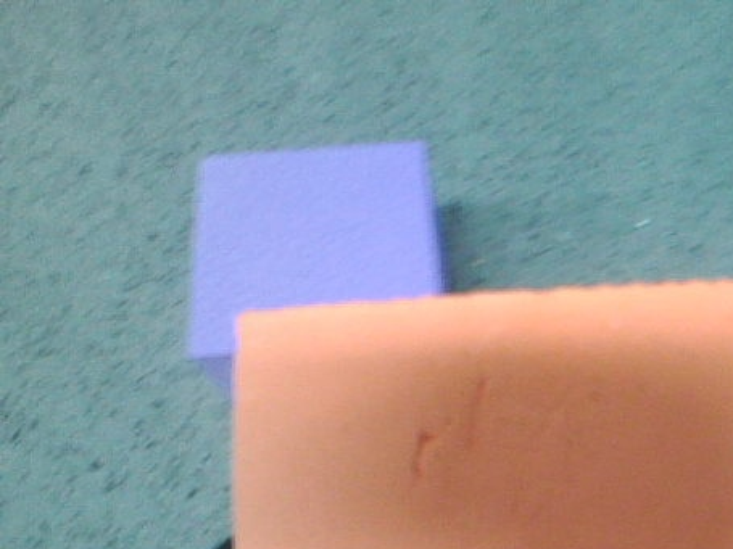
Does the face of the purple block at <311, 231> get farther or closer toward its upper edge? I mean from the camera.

Farther.

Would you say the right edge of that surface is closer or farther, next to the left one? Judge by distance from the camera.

Closer.

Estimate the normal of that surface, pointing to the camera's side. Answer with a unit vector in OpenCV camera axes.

(-0.18, -0.53, -0.83)

